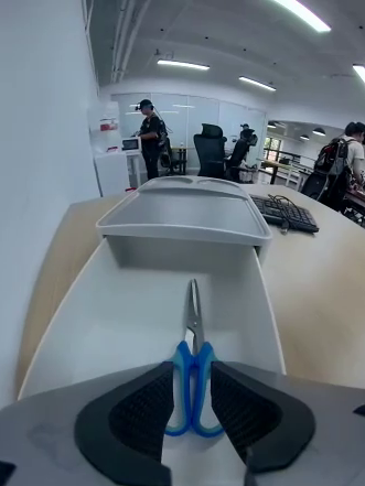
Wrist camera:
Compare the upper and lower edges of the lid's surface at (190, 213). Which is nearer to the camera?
Lower
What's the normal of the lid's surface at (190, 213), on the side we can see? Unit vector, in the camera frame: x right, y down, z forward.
x=0.01, y=-0.85, z=-0.53
